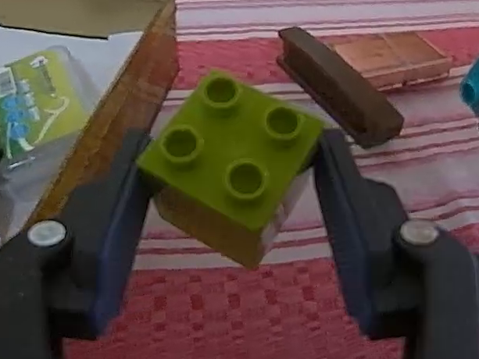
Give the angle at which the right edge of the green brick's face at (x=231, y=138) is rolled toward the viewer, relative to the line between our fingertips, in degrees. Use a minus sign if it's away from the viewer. 2
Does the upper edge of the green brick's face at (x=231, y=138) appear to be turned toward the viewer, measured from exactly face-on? no
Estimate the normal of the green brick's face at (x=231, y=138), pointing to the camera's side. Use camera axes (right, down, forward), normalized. [-0.01, -0.28, -0.96]
